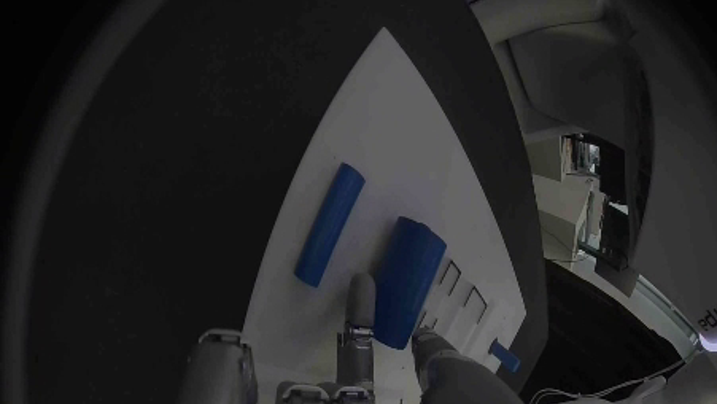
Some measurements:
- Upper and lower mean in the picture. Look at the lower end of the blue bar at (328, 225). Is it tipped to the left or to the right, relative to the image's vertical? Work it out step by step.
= Ends: lower (305, 282); upper (354, 168)
Result: to the left
